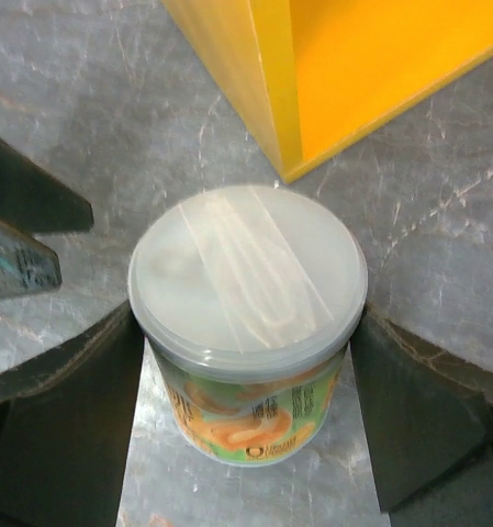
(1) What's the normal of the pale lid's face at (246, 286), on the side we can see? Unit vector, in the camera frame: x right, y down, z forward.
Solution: x=-0.06, y=-0.63, z=-0.77
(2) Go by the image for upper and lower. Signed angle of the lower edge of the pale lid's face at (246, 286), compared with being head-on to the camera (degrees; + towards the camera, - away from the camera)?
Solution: 36
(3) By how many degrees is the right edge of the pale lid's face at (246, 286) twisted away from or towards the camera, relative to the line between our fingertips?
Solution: Towards by 3°
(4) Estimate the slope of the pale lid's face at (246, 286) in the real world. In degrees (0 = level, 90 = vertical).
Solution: 28°
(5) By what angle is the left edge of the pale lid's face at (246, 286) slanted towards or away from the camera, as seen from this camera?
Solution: Away by 4°
